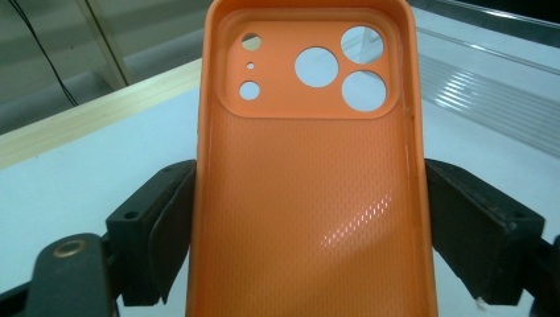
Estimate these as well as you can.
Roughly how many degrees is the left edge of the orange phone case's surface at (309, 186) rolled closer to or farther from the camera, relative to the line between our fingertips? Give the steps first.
Normal (right, down, forward): x=-0.02, y=-0.19, z=-0.98
Line between the fingertips: x=1.00, y=0.00, z=0.00
Result: 1° farther
